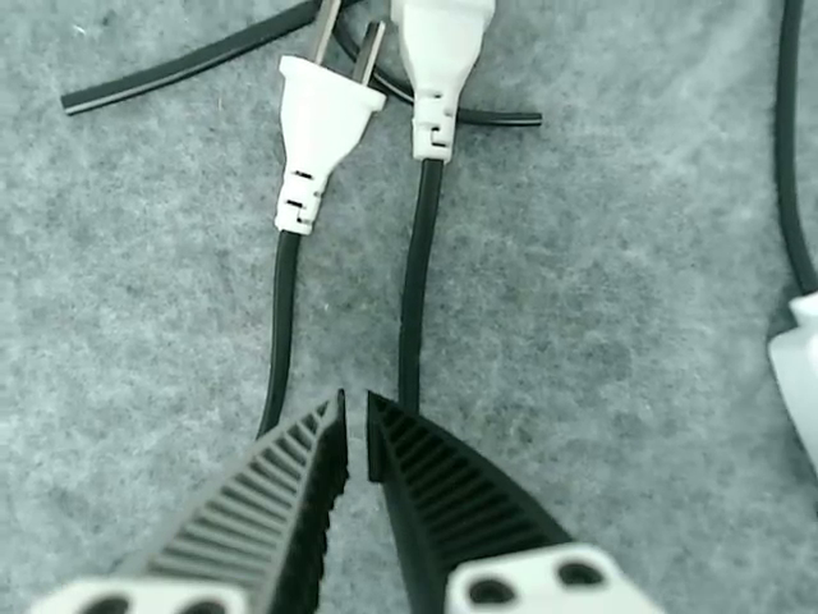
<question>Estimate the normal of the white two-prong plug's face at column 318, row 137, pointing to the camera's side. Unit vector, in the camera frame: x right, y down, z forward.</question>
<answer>x=0.17, y=0.36, z=-0.92</answer>
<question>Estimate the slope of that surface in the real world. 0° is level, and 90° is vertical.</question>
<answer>17°</answer>
